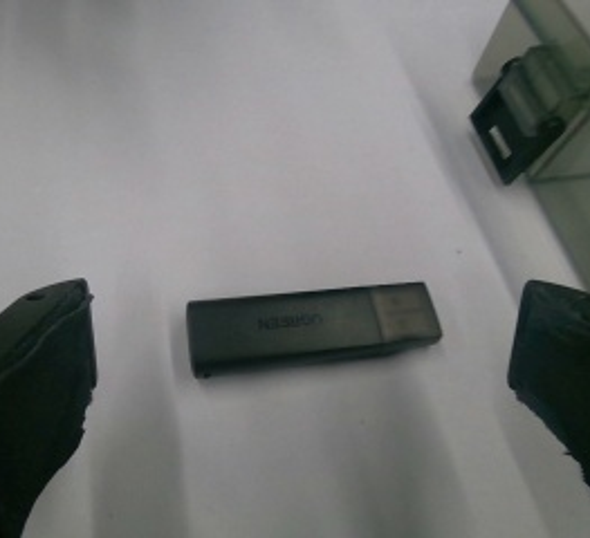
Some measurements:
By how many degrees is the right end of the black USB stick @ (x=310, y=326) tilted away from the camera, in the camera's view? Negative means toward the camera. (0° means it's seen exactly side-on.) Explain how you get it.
Ends: right (x=438, y=311); left (x=188, y=339)
Axis, left to right (right, down, forward): (0.97, -0.09, 0.22)
Result: 14
